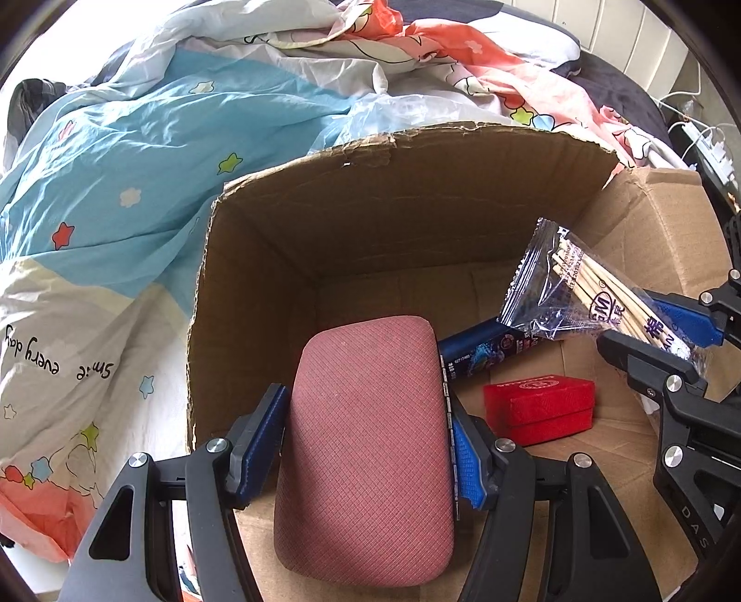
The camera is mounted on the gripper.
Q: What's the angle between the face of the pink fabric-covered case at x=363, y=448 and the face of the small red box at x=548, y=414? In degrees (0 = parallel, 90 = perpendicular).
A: 27 degrees
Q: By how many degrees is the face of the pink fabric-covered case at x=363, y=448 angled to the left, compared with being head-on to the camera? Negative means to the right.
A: 17
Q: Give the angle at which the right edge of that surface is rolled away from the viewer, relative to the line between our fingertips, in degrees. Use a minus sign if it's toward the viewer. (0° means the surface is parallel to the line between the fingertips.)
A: -19
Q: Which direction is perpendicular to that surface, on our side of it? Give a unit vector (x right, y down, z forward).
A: [-0.28, -0.54, -0.79]
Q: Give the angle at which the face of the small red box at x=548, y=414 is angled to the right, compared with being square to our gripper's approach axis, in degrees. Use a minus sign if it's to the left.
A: -10
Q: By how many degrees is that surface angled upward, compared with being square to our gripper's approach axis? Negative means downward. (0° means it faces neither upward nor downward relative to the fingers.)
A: 21
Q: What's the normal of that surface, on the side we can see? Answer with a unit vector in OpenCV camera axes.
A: [-0.12, -0.15, -0.98]
